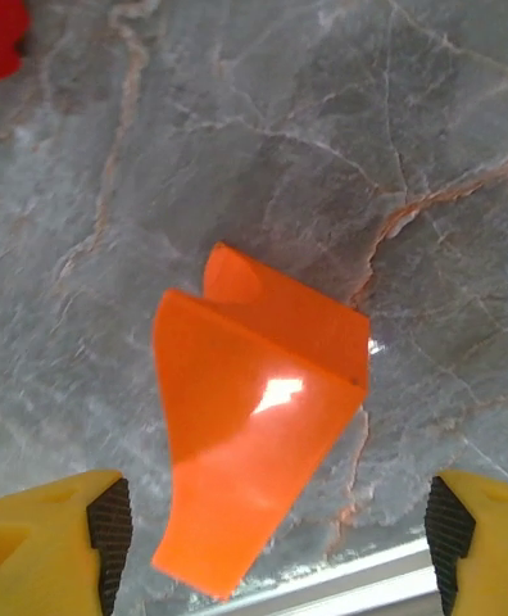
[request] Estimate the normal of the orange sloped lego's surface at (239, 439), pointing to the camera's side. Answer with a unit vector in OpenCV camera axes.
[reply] x=-0.22, y=0.39, z=-0.89
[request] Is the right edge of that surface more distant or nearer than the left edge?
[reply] Nearer.
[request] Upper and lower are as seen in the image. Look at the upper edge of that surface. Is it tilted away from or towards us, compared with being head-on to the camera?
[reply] Towards us.
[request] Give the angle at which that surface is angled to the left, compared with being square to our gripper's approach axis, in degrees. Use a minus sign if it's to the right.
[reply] 11
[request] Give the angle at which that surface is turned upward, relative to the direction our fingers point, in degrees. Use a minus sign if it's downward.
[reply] 3
